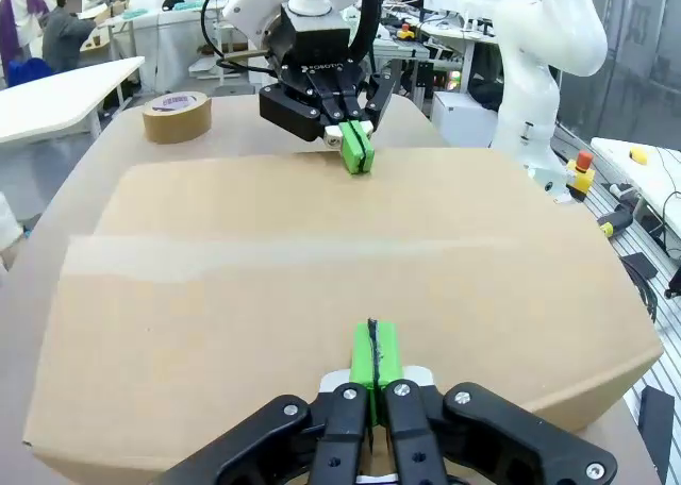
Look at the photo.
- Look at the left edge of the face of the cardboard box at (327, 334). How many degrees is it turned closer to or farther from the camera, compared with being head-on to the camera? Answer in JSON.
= {"direction": "closer", "degrees": 1}
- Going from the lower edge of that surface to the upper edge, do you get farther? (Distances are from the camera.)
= yes
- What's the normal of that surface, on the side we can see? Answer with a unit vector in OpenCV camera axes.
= x=0.04, y=-0.79, z=-0.61
